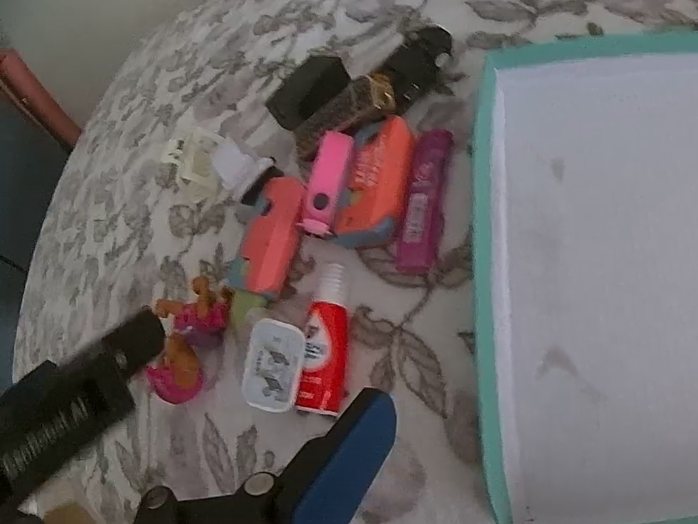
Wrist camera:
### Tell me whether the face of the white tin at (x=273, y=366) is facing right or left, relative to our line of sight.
Right

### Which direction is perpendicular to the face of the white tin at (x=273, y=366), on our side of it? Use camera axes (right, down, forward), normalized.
(0.33, 0.04, -0.94)

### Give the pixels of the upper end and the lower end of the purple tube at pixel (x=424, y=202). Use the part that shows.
(x=436, y=128) and (x=415, y=276)

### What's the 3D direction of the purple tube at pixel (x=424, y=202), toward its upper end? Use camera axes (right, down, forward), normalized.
(0.15, -0.94, 0.31)

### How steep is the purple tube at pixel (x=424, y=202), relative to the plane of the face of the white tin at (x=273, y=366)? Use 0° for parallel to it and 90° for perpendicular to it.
16°

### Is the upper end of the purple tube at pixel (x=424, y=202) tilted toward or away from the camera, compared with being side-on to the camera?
Away

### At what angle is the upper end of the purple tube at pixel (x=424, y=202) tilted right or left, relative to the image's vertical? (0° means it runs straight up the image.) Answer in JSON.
{"direction": "right", "degrees": 8}

